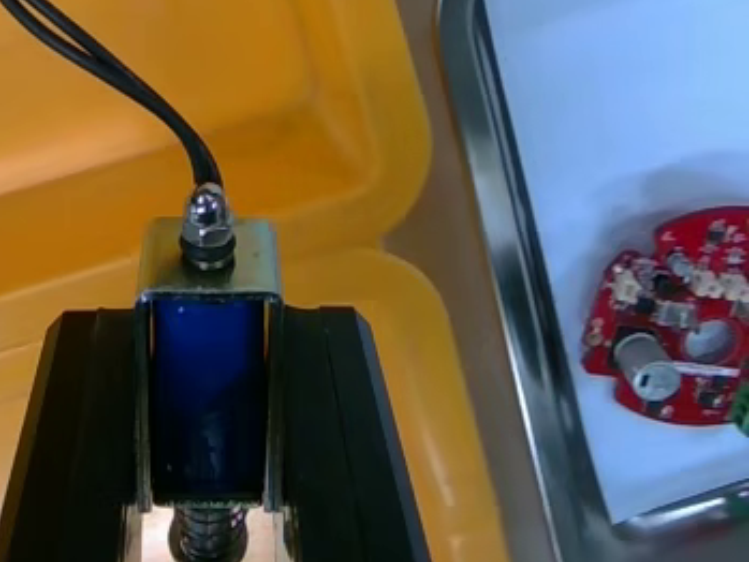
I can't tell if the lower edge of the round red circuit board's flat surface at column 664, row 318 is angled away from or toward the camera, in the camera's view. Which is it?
away

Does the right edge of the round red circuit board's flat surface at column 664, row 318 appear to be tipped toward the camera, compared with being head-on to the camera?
no

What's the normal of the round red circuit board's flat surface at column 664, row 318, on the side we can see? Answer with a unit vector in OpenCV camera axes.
x=0.19, y=0.61, z=-0.77

